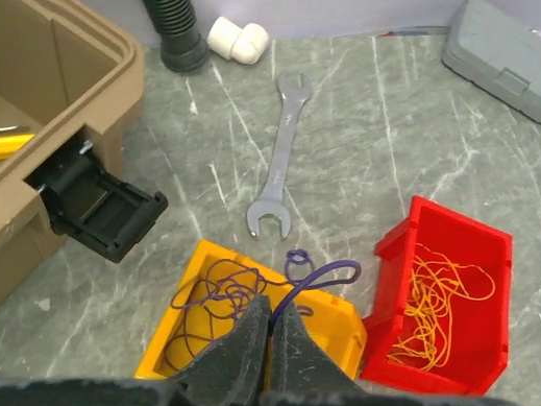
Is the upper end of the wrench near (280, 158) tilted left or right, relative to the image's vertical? Right
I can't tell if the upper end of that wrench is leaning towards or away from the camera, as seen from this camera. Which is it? Away from the camera
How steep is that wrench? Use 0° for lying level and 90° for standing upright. 1°
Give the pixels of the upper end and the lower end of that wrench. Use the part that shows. (300, 73) and (261, 239)
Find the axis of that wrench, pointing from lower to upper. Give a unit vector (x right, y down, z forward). x=0.20, y=-0.85, z=0.49
